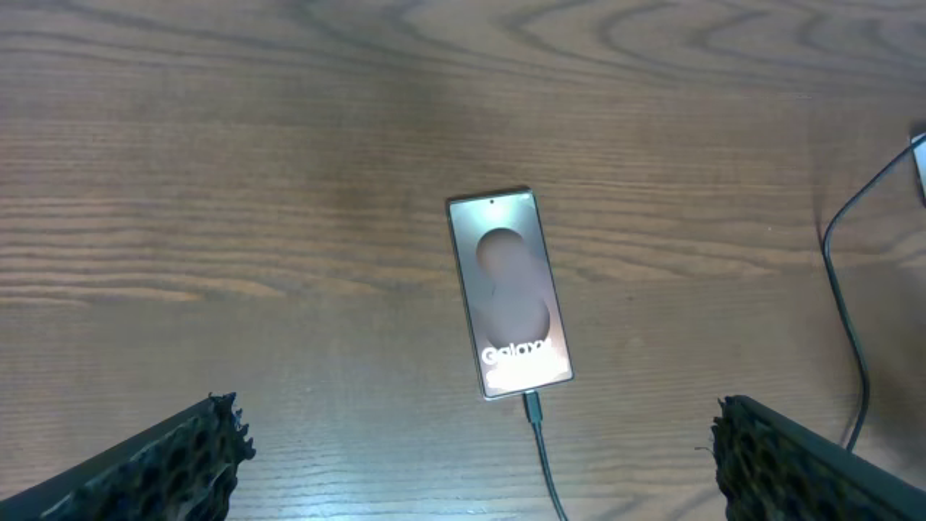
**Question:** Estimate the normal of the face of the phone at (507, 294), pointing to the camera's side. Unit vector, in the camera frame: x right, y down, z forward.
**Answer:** x=0.14, y=-0.16, z=-0.98

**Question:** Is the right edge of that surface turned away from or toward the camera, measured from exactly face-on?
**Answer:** Away.

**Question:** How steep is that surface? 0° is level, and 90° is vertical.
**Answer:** 2 degrees.

